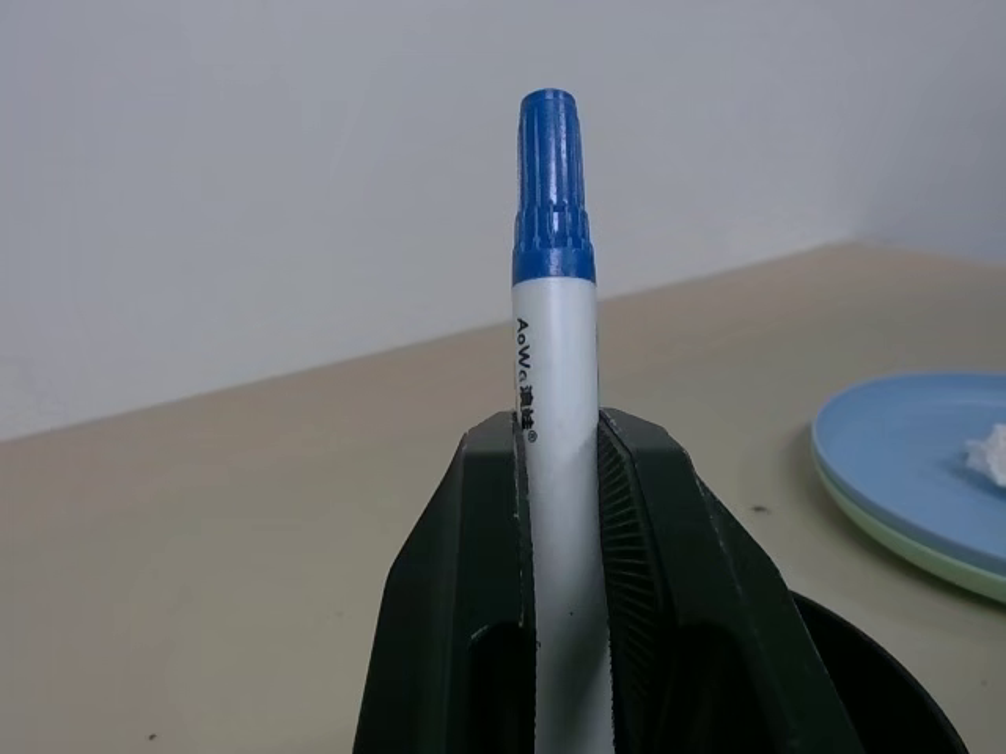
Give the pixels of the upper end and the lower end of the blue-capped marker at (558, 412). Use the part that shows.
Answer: (544, 90) and (573, 753)
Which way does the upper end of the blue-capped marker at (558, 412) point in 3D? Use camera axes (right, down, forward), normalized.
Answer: [-0.02, -0.96, 0.26]
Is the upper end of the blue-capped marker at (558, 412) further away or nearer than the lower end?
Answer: Further away
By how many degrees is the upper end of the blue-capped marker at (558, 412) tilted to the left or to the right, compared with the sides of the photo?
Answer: 3° to the left
